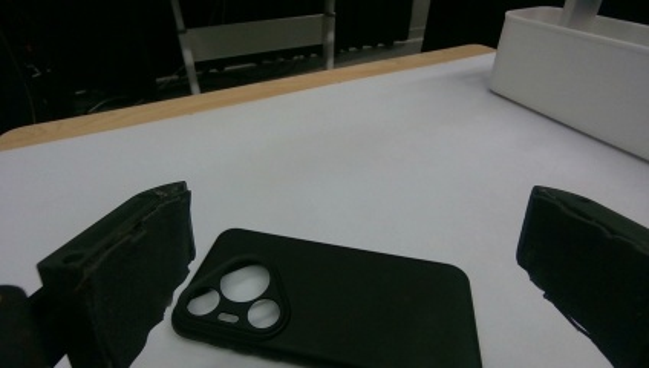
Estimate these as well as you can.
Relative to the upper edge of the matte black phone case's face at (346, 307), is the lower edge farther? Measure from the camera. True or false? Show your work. Normal (right, down, forward): x=0.02, y=-0.78, z=-0.63
Result: False
